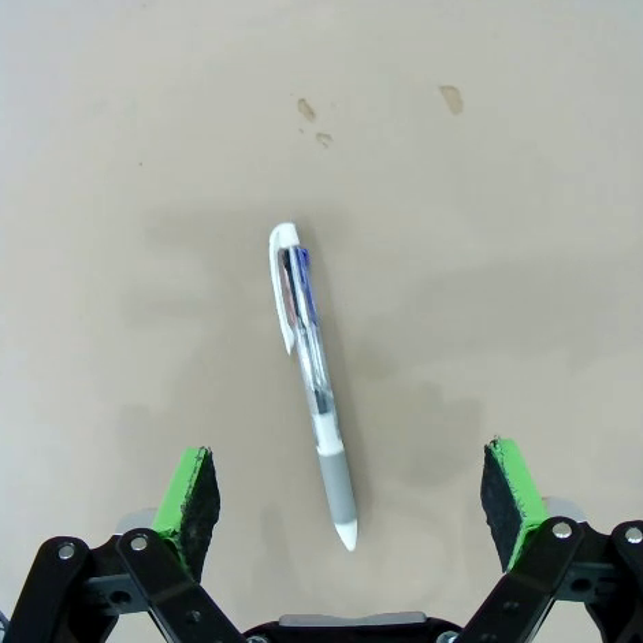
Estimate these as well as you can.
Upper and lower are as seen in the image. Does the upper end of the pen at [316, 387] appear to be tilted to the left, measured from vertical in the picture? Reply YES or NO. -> YES
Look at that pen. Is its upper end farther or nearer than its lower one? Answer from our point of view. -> nearer
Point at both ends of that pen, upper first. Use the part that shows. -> [279, 224] and [355, 549]
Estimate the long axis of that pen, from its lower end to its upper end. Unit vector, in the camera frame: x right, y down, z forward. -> [-0.22, -0.97, -0.12]
